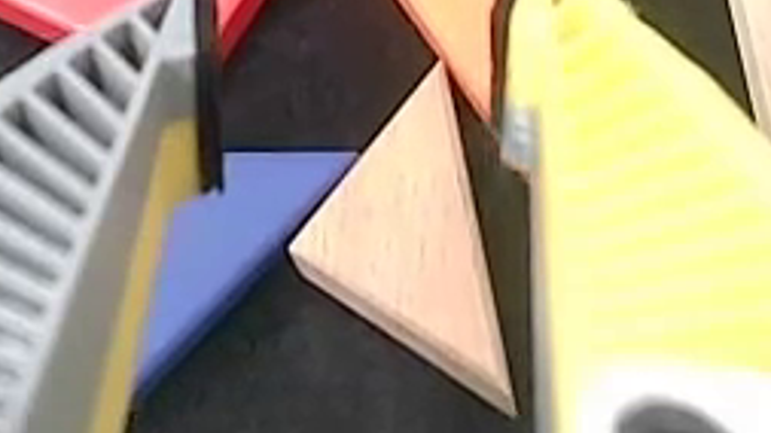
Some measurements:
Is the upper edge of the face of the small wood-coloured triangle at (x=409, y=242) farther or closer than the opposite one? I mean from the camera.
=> farther
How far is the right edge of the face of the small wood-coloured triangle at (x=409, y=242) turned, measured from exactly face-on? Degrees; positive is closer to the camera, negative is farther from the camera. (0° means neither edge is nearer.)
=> 1
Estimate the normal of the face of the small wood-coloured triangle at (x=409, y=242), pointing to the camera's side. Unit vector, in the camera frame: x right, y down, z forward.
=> (-0.03, -0.32, -0.95)
